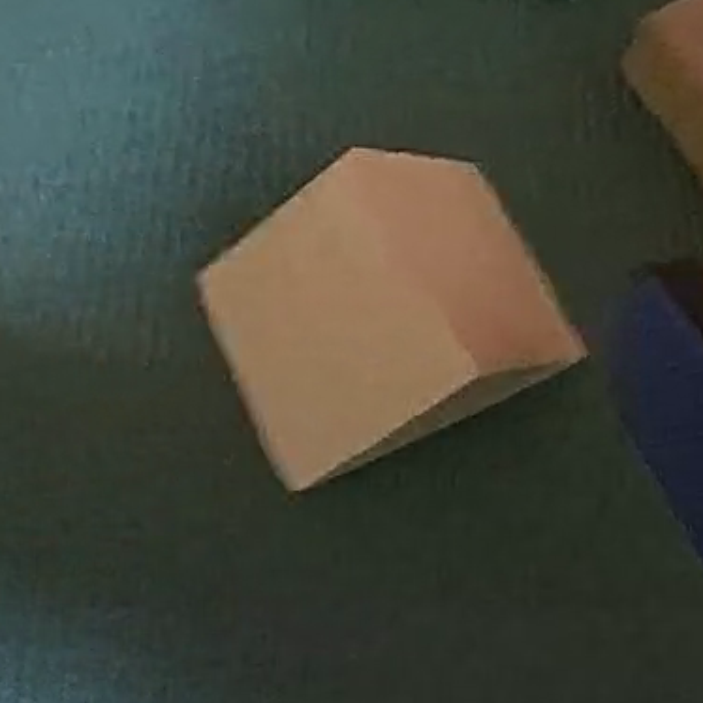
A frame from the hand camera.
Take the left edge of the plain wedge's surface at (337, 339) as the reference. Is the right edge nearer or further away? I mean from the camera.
Nearer.

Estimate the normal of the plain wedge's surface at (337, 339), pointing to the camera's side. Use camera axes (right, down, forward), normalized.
x=-0.58, y=0.02, z=-0.81

